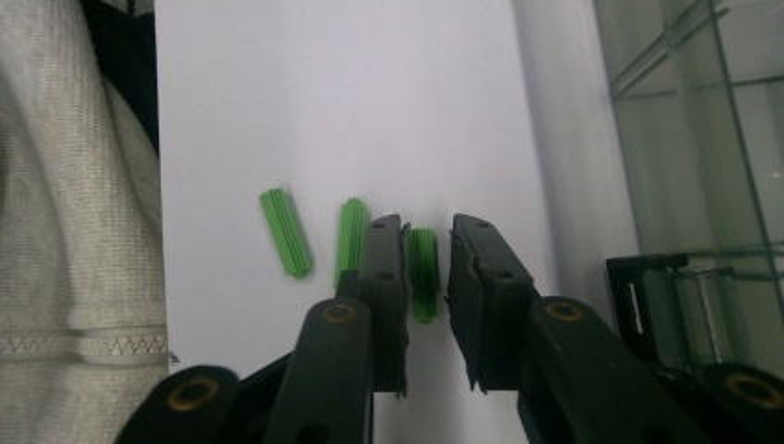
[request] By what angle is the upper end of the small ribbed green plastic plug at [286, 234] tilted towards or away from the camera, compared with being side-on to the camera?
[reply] away by 9°
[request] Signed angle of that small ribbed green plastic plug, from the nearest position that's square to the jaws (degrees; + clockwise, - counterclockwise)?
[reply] -24
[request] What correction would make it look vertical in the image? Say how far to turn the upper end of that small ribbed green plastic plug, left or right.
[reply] turn it right by 20°
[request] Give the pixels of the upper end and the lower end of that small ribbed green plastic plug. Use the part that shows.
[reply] [270, 189] and [302, 277]
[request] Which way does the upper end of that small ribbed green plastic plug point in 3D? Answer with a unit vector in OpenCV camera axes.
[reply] x=-0.37, y=-0.92, z=0.09
